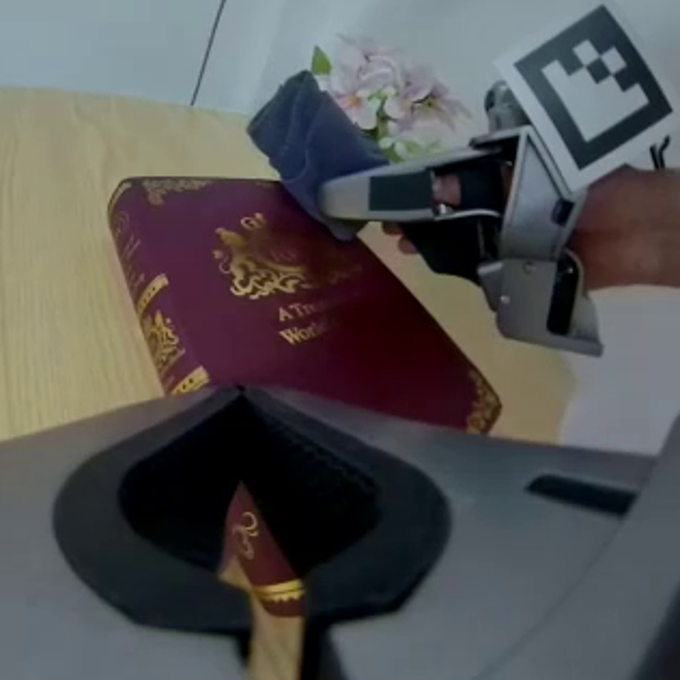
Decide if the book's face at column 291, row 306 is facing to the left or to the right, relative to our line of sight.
To the right
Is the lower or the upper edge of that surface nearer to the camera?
The lower edge
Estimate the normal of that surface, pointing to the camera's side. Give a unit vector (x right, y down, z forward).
x=0.48, y=-0.54, z=-0.69
